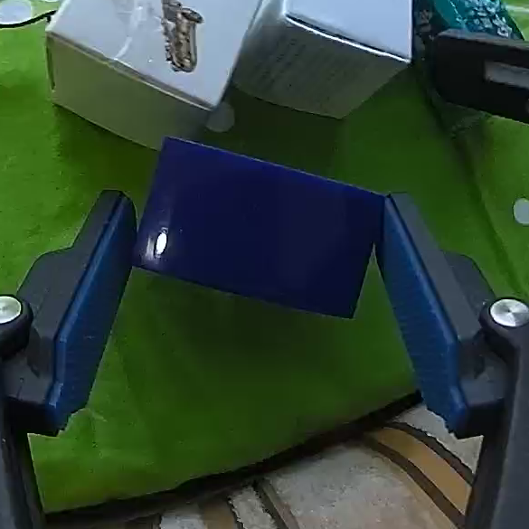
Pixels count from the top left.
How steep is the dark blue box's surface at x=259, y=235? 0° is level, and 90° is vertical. 19°
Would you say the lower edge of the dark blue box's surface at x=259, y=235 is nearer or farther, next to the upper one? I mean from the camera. farther
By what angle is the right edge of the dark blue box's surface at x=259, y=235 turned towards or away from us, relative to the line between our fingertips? away from us by 6°
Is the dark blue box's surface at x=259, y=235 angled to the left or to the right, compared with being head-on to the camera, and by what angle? to the right by 8°
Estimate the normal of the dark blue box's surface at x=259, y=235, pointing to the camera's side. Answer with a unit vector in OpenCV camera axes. x=0.14, y=0.19, z=-0.97
